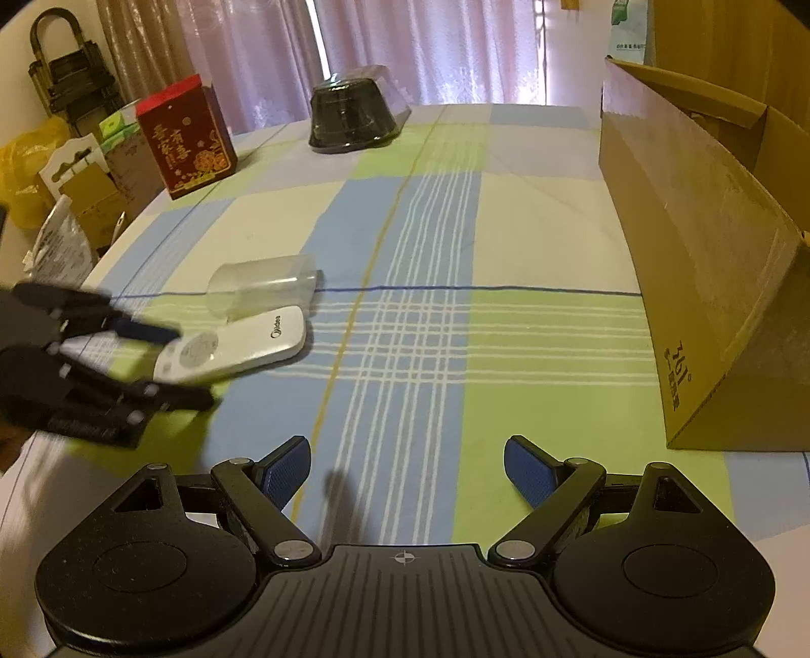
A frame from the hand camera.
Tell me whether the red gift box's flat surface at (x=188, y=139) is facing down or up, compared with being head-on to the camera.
Down
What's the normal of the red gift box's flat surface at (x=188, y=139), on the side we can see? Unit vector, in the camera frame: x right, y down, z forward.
[0.30, 0.68, -0.67]
